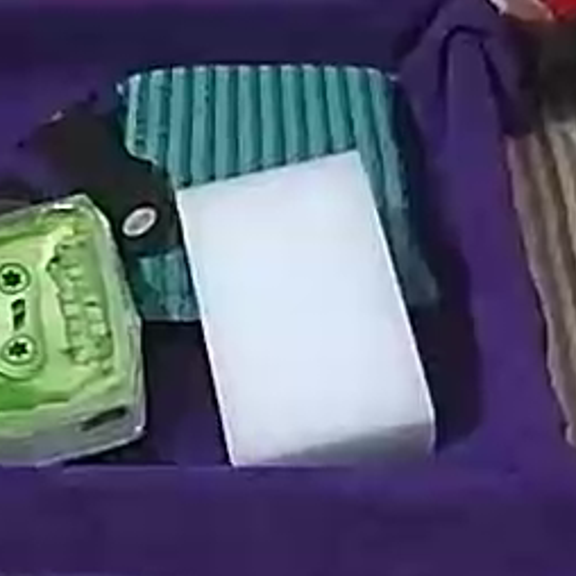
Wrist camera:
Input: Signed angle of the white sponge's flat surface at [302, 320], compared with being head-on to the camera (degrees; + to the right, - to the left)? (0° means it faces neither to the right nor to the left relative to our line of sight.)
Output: -6
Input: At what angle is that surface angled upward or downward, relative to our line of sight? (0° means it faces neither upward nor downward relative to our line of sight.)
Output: Upward by 28°
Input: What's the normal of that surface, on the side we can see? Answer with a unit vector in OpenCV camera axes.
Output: [-0.10, -0.49, -0.87]
